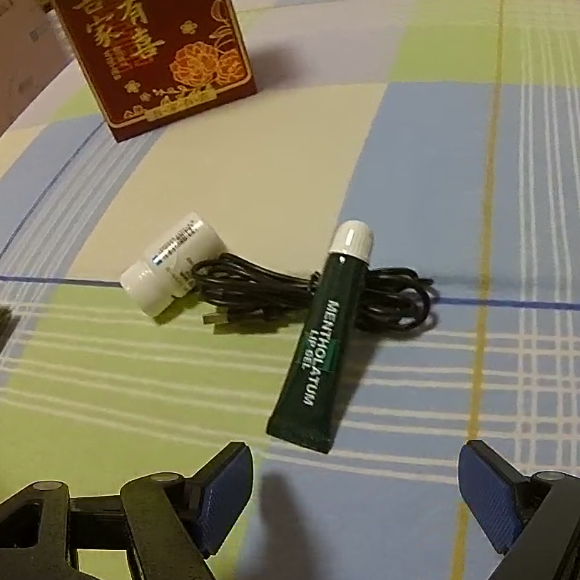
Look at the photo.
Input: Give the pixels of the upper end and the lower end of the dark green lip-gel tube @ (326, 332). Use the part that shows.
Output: (356, 220) and (296, 445)
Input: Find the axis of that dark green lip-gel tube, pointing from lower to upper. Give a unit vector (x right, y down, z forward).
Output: x=0.27, y=-0.95, z=0.18
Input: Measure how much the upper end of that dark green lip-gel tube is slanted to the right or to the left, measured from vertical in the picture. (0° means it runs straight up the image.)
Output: 15 deg right
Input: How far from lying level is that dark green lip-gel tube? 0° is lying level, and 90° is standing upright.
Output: 23 deg
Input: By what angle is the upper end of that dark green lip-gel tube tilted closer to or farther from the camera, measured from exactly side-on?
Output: 7 deg farther
